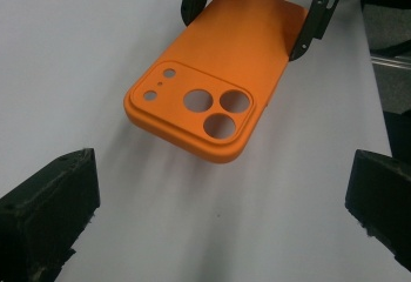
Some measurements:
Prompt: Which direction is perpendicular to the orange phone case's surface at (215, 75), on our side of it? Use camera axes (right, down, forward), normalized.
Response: x=0.06, y=-0.53, z=-0.85

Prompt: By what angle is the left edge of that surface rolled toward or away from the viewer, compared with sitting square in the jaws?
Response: toward by 2°

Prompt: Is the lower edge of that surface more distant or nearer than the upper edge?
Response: nearer

